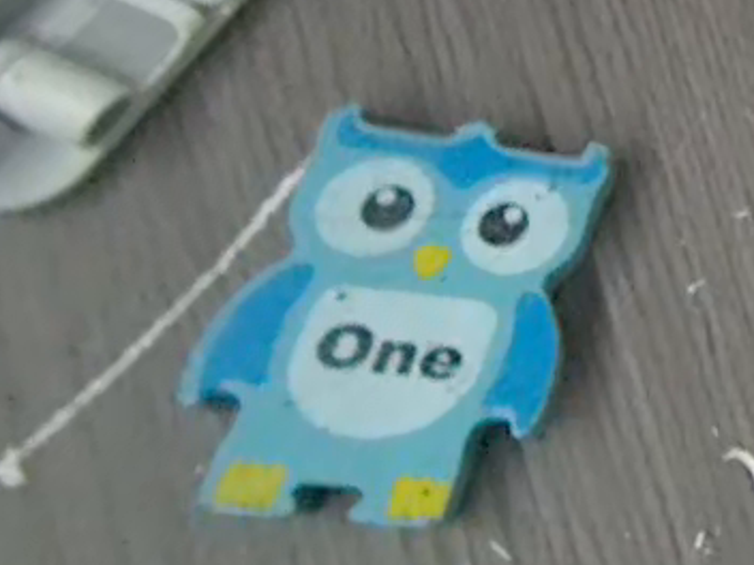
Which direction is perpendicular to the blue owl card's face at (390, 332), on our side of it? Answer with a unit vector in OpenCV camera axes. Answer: [-0.15, -0.15, -0.98]
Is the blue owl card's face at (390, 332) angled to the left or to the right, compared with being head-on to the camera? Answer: left
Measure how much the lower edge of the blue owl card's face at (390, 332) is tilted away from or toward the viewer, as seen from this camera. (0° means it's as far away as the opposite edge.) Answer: toward by 7 degrees
